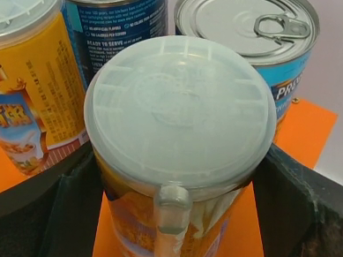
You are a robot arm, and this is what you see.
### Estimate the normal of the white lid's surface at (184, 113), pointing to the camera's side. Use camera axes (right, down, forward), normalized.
x=0.01, y=-0.51, z=-0.86

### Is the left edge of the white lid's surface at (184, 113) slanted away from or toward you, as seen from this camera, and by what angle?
toward by 3°

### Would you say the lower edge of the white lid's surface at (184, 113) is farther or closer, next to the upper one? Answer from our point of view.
closer

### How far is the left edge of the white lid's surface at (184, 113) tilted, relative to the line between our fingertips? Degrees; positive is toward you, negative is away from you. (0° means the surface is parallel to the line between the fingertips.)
3

